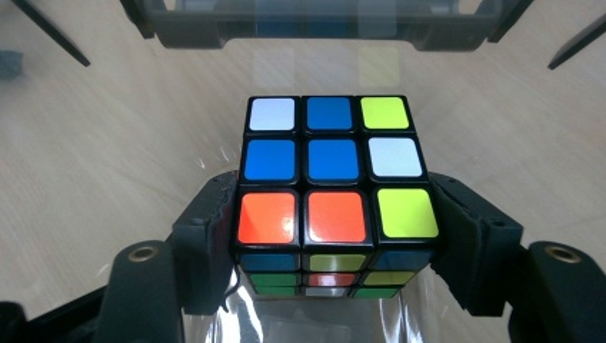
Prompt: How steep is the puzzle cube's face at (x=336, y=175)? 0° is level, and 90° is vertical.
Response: 16 degrees

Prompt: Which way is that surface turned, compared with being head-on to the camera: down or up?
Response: up

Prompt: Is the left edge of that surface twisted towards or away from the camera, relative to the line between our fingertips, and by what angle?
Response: 1 degree away

